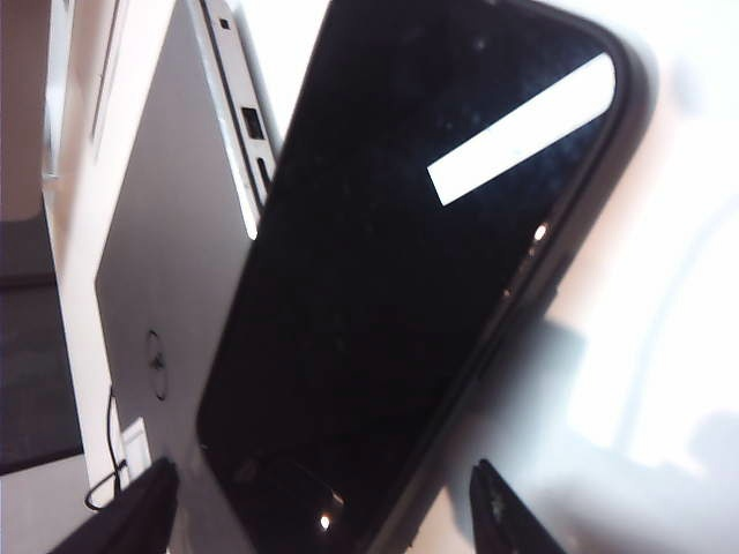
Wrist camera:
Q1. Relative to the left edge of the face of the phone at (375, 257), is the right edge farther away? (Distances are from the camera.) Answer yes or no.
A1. no

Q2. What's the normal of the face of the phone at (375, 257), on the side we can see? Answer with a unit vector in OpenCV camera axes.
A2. [-0.73, 0.02, -0.69]

